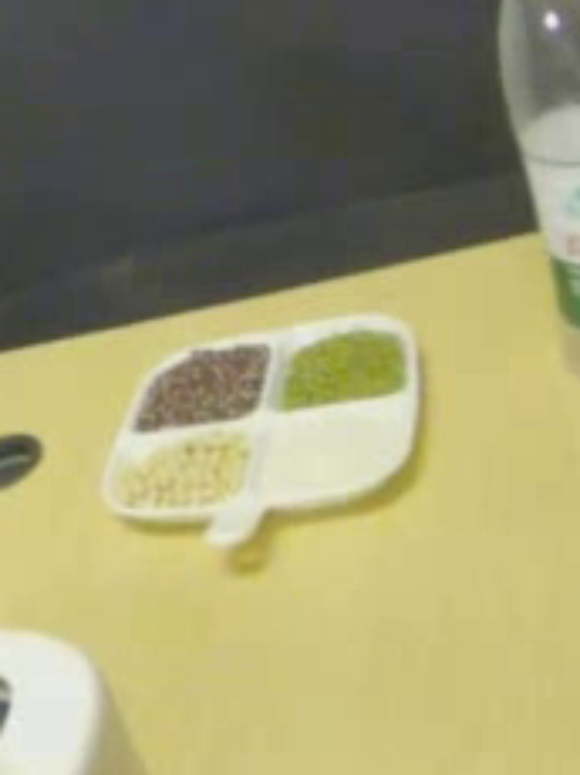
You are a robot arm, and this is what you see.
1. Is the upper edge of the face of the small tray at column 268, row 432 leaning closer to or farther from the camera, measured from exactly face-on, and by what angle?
farther from the camera by 53 deg
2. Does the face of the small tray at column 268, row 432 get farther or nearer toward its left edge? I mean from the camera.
farther
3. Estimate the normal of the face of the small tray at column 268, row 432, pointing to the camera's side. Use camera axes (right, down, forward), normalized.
x=-0.29, y=-0.78, z=-0.55
